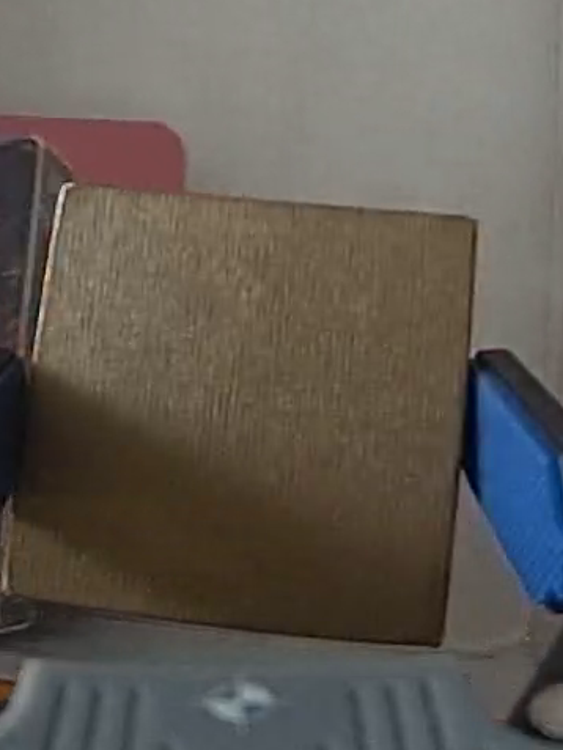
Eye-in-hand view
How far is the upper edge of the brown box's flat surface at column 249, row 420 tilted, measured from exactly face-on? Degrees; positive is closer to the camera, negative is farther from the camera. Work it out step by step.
Normal (right, down, forward): (-0.06, -0.15, -0.99)
Result: -6
